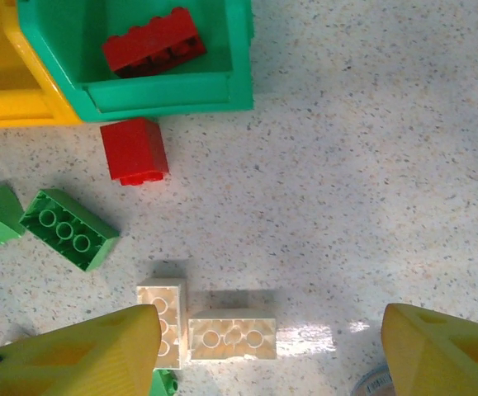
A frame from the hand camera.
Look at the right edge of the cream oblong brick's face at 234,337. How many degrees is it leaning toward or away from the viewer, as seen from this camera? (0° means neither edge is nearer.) 10° toward the viewer.
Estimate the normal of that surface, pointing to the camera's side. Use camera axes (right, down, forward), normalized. (-0.15, 0.00, -0.99)
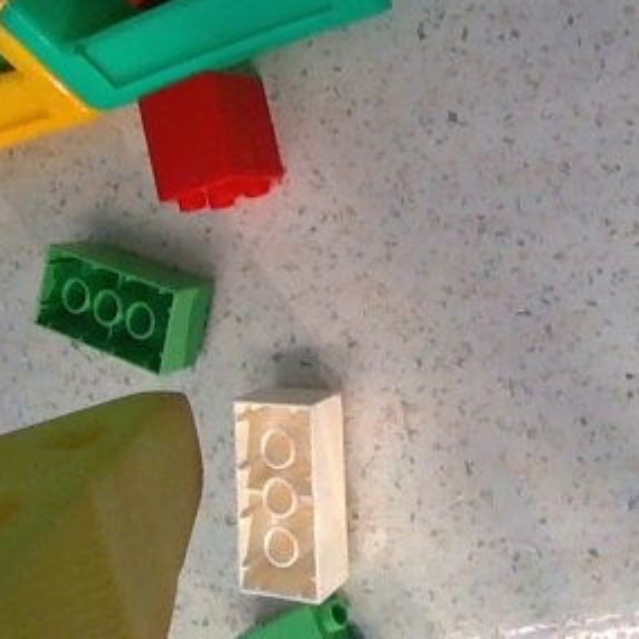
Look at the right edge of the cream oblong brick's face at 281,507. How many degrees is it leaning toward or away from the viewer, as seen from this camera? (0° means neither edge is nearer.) 34° toward the viewer.
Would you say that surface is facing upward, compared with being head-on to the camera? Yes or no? No.
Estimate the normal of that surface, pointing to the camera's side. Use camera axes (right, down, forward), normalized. (-0.50, 0.15, -0.85)
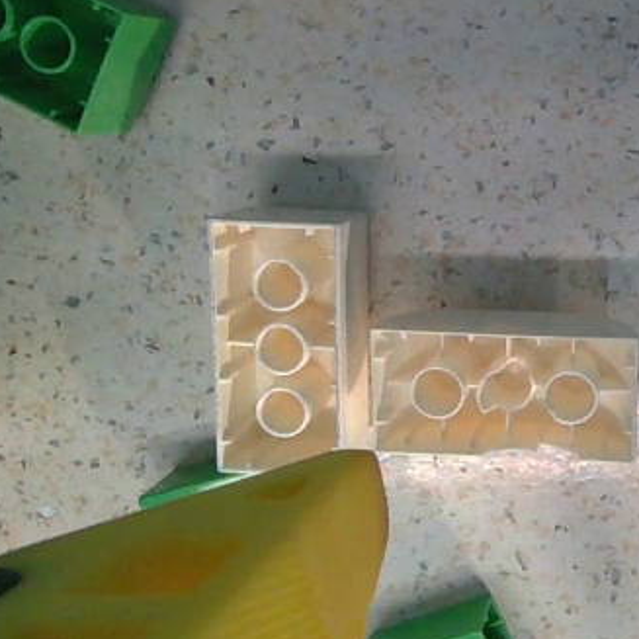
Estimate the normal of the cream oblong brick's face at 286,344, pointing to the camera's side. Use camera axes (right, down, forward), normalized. (-0.33, 0.28, -0.90)
